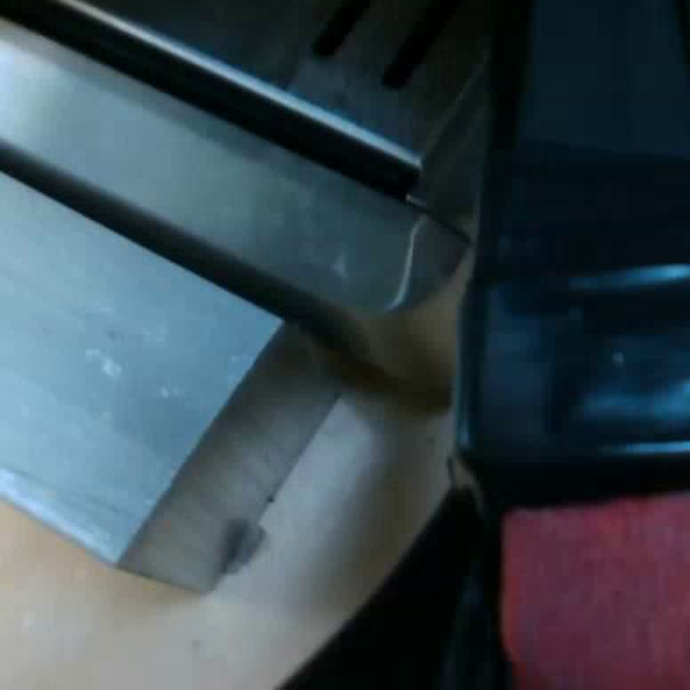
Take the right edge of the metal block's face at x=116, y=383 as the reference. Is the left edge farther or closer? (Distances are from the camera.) Farther
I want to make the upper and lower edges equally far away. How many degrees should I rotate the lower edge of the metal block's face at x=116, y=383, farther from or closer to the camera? Turn it farther from the camera by 19°
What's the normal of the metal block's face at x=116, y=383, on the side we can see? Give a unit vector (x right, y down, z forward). [-0.20, -0.34, -0.92]
